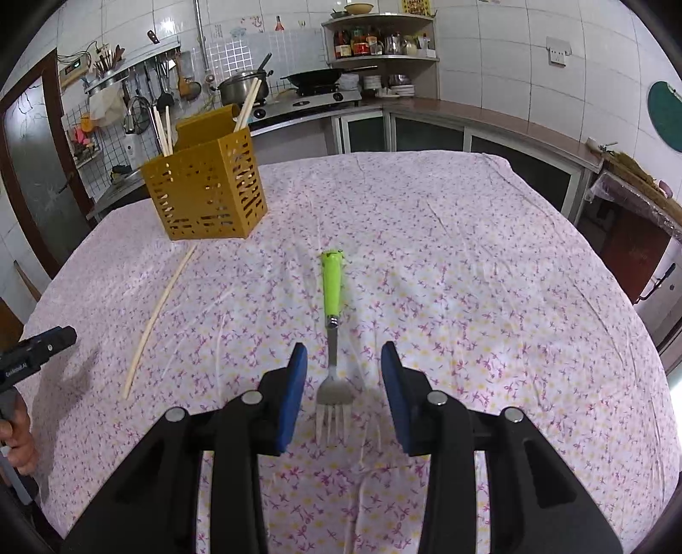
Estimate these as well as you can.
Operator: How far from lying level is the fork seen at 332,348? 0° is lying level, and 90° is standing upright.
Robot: 3°.
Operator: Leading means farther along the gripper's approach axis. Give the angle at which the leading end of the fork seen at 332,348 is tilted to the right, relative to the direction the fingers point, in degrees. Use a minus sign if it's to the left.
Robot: -2
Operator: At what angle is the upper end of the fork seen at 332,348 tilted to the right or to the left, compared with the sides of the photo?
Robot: Left by 1°.
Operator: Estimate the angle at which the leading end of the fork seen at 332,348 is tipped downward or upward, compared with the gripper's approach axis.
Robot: Up by 33°.
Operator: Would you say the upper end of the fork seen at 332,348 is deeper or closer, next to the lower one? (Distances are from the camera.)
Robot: Deeper.
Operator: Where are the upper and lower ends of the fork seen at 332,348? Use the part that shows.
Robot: 331,250 and 334,444
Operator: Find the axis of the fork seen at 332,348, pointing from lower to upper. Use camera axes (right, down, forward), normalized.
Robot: [-0.03, -0.73, 0.68]
